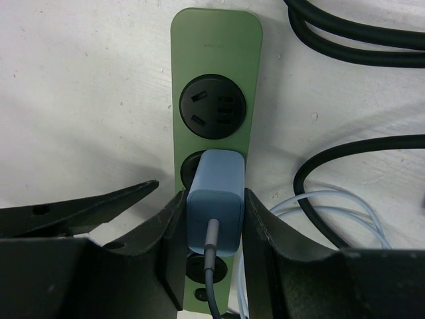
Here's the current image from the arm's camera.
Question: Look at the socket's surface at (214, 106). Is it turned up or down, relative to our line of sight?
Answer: down

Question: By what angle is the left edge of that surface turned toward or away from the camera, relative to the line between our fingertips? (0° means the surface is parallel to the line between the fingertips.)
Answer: 7 degrees away

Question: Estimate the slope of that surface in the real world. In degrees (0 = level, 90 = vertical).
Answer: 14 degrees

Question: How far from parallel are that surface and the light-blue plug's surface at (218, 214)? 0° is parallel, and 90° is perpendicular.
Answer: 4 degrees

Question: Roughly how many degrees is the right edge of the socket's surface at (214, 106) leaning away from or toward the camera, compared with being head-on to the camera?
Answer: 8 degrees toward

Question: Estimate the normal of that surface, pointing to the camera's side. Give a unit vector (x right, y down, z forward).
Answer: (-0.14, 0.44, -0.89)

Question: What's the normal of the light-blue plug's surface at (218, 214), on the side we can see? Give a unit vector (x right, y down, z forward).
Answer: (-0.15, 0.37, -0.91)

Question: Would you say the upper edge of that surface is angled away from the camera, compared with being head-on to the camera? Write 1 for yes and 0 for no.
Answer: 0

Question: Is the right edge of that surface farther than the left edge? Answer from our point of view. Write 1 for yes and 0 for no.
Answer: 0

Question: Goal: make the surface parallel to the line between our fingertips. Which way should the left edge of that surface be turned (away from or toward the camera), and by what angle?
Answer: turn it 8 degrees toward the camera

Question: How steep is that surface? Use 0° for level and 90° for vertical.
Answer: 14 degrees

